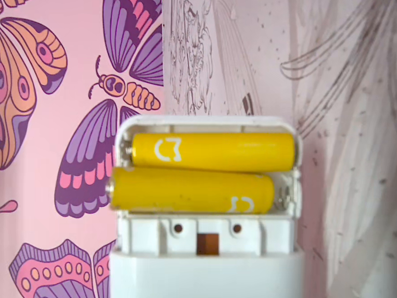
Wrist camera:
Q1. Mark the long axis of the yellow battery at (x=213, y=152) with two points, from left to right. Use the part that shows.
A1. (x=131, y=147) and (x=296, y=156)

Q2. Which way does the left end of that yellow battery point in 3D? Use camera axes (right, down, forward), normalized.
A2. [-1.00, -0.05, 0.01]

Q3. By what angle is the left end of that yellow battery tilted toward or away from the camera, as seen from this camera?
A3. 3° toward the camera.

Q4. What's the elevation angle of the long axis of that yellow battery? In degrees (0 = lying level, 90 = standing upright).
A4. 75°.

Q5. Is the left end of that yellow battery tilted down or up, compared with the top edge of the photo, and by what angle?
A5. 3° up.

